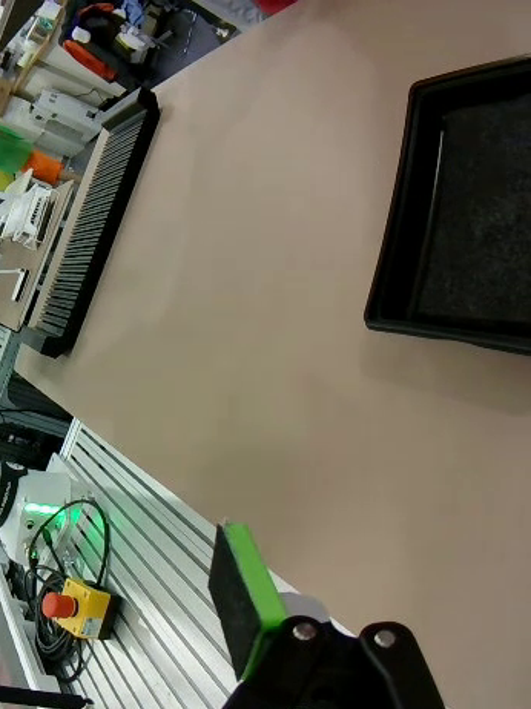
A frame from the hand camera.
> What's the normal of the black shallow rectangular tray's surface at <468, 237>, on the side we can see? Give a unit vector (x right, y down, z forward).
x=-0.74, y=-0.34, z=-0.58
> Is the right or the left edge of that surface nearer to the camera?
right
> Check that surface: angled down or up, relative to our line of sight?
up
